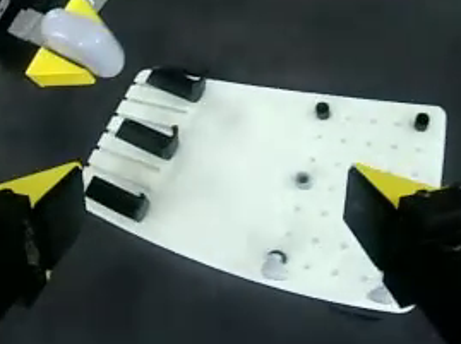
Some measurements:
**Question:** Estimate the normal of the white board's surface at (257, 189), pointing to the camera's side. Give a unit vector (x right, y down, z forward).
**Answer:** [-0.29, -0.37, -0.88]

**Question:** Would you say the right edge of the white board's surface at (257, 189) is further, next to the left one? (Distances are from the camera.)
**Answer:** Nope

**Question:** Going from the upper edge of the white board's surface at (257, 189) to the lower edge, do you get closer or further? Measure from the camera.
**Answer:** Closer

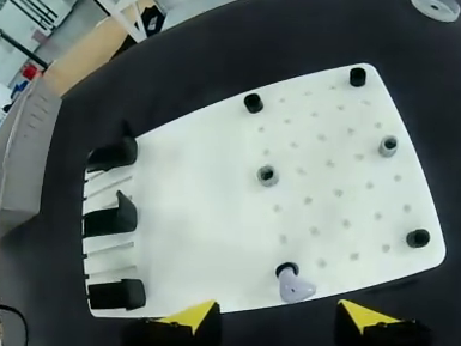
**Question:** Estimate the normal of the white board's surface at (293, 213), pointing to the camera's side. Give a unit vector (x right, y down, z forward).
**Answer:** [-0.38, -0.34, -0.86]

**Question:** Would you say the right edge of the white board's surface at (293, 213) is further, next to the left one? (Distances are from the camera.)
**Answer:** Nope

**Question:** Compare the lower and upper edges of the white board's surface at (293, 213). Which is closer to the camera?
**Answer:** Lower

